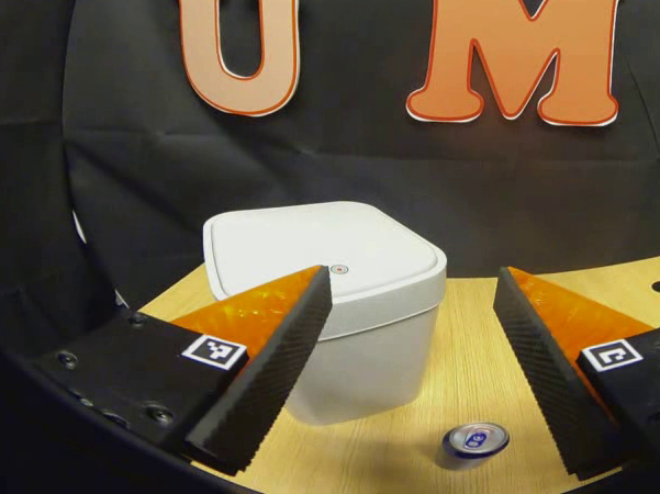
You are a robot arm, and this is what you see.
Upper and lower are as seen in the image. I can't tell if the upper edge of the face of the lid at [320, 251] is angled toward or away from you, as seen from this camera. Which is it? away from me
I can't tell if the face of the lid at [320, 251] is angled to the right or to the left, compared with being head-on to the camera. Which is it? to the left
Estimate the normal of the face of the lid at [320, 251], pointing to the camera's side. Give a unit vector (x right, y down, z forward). x=-0.09, y=-0.83, z=-0.55
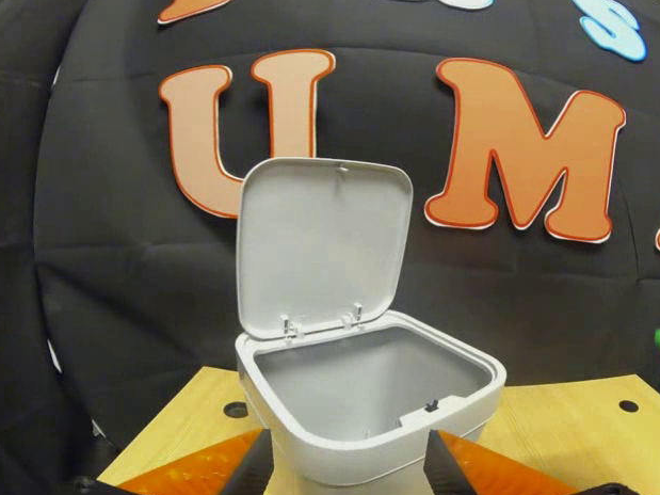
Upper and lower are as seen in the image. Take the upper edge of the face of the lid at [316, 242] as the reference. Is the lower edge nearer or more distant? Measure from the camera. more distant
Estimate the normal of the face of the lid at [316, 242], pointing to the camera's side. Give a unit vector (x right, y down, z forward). x=0.49, y=0.26, z=-0.83
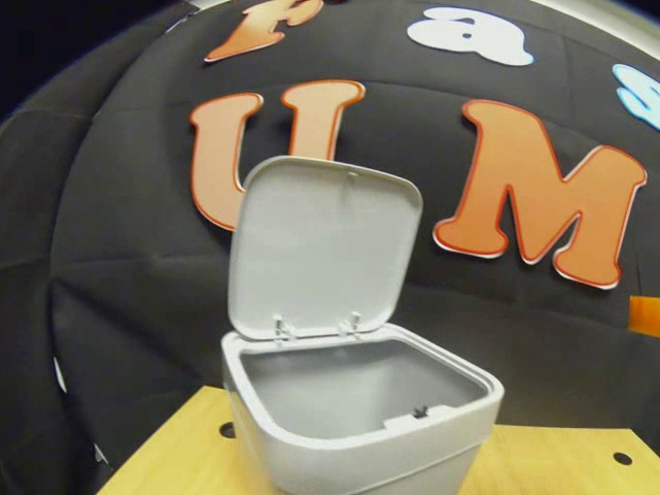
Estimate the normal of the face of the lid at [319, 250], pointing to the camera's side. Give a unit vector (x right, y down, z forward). x=0.43, y=0.16, z=-0.89
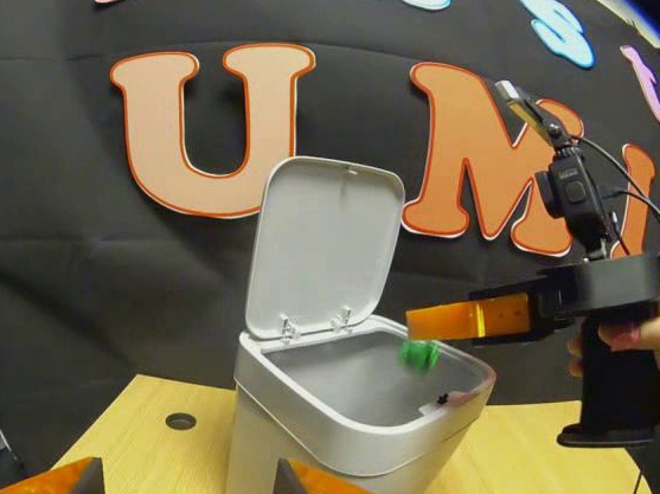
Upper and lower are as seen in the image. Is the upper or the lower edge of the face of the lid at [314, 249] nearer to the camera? the upper edge
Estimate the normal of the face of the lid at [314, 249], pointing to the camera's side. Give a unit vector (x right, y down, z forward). x=0.67, y=0.25, z=-0.70
